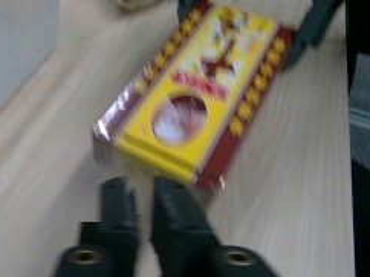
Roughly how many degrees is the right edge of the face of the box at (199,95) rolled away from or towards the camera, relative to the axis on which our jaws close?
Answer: 0°
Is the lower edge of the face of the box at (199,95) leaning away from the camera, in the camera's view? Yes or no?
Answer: No
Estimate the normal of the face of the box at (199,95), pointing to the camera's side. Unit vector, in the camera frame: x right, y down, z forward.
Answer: [0.19, -0.60, -0.78]
